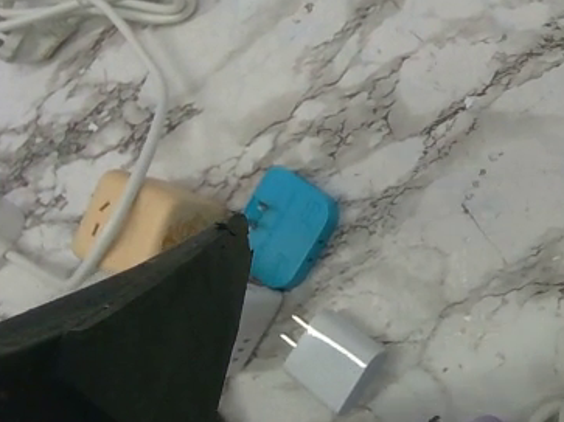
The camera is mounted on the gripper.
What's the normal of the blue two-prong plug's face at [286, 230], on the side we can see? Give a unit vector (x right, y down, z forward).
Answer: [-0.47, -0.11, -0.88]
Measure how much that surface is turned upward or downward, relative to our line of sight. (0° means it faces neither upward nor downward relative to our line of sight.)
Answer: Upward by 5°.
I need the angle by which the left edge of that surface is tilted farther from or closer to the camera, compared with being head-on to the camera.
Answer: Farther from the camera by 27°.
